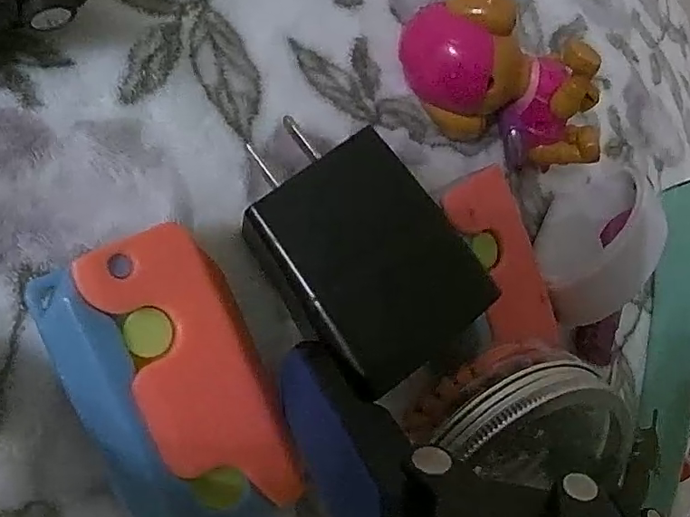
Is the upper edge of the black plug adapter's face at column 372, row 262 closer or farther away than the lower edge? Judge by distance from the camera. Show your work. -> Normal (right, down, forward): (0.25, -0.16, -0.96)
Result: Farther away
